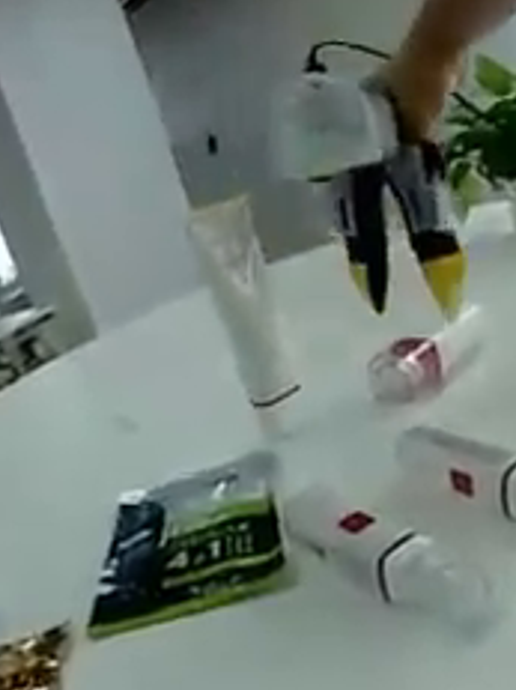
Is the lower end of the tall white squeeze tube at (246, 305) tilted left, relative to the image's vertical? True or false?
False
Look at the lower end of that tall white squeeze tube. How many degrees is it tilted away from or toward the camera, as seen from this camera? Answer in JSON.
{"direction": "away", "degrees": 3}
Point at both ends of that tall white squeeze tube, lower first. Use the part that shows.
(277, 409) and (214, 203)
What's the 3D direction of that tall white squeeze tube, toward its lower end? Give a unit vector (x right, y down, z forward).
x=0.28, y=0.95, z=0.12
